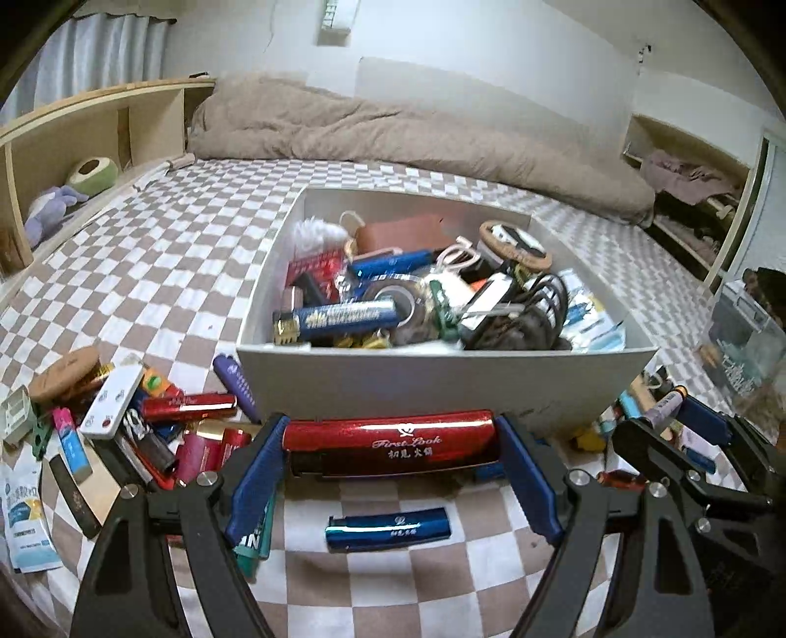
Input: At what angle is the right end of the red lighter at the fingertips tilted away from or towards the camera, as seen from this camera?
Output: 1 degree away
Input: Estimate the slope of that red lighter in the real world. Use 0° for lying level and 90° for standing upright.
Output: 9 degrees
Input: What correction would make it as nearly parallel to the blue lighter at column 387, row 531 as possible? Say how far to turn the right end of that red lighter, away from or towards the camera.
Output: turn it 11 degrees away from the camera
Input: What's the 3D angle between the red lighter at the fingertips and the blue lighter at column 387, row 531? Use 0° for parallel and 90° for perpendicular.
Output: 11 degrees
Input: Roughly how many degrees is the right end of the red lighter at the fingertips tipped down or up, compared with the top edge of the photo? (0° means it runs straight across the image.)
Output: 4 degrees up
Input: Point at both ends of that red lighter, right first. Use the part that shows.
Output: column 496, row 435 and column 282, row 450
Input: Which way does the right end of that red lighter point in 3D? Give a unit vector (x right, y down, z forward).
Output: (1.00, -0.06, 0.05)
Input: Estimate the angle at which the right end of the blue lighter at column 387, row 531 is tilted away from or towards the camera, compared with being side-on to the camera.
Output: 10 degrees away
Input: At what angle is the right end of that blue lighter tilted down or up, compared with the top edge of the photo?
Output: 7 degrees up
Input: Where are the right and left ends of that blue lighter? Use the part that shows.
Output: column 449, row 521 and column 325, row 536
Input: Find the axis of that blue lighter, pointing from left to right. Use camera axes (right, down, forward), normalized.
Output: (0.97, 0.01, 0.22)
